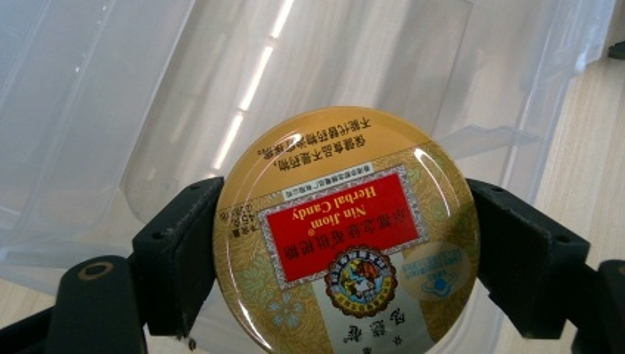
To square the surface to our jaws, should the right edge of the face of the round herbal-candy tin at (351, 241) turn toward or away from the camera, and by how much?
turn it toward the camera by 2 degrees
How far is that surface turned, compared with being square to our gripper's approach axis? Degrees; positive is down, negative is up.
-21
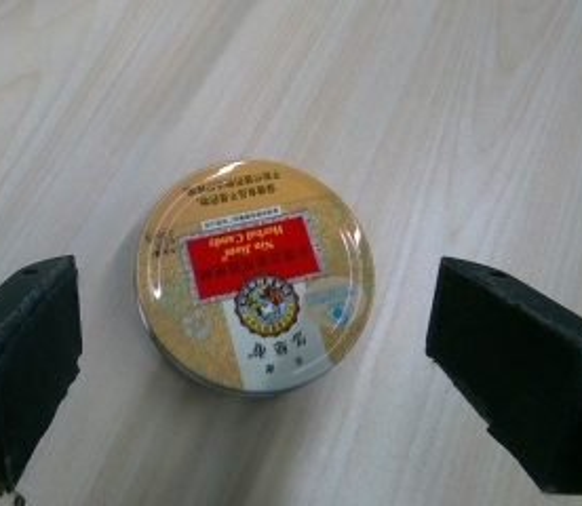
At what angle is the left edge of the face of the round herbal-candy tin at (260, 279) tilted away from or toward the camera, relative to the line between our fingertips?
toward the camera by 4 degrees
